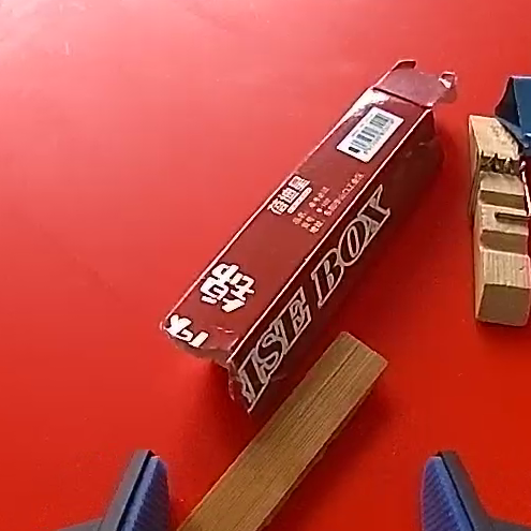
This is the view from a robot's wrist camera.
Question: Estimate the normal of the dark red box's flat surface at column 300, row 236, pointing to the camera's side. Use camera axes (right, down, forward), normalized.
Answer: [-0.08, -0.52, -0.85]

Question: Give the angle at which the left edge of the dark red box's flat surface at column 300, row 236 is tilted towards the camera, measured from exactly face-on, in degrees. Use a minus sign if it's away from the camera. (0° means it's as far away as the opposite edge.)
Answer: -2

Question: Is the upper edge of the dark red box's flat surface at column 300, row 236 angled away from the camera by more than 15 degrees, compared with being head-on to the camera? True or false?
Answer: True.

